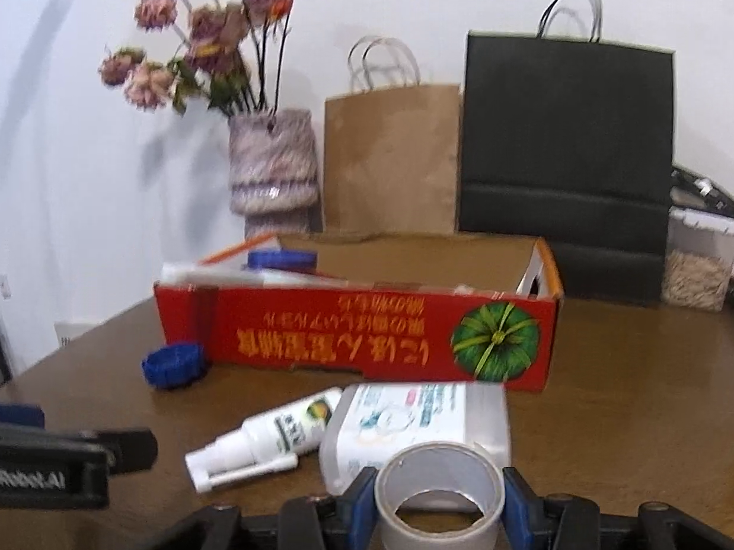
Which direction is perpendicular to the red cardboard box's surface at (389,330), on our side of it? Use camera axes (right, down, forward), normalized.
[-0.30, 0.30, -0.91]
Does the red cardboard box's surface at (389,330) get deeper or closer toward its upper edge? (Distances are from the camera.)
Closer
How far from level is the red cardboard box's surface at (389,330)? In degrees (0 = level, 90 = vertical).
88°
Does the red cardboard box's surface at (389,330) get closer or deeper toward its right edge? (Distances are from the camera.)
Closer
